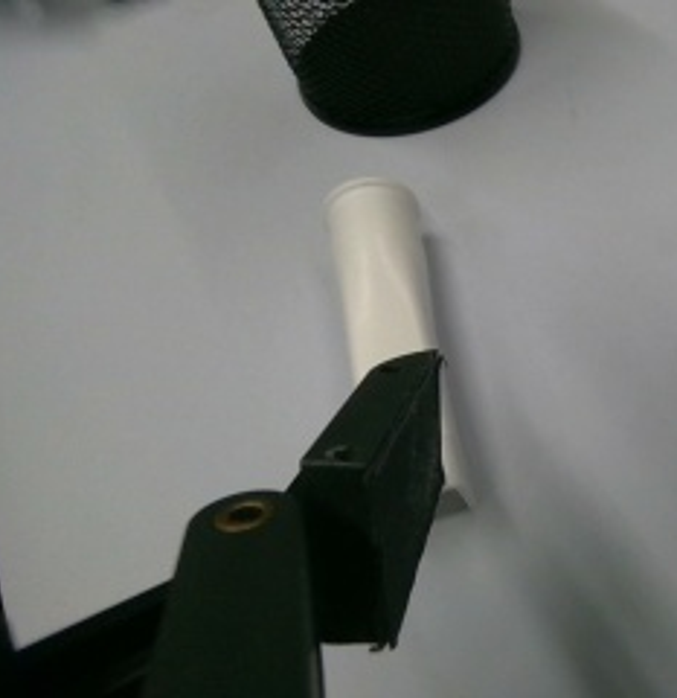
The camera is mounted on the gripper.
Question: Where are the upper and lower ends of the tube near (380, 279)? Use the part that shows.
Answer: (368, 178) and (393, 377)

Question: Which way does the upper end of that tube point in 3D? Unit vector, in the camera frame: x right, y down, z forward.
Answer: (-0.08, -0.90, 0.43)

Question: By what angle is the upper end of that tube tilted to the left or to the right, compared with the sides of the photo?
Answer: to the left by 7°

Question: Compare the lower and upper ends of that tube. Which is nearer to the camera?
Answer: the lower end

